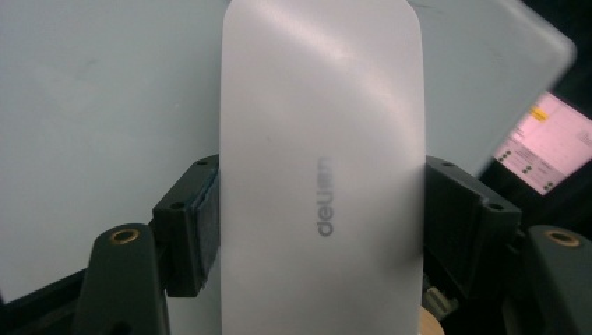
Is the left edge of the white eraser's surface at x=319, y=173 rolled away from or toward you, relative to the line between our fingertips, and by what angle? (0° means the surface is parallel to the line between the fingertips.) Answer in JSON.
{"direction": "toward", "degrees": 1}

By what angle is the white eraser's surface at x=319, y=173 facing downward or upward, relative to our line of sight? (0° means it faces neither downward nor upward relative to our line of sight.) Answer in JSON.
{"direction": "none", "degrees": 0}

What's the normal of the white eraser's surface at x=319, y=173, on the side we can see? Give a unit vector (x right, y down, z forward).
[0.03, -0.01, -1.00]

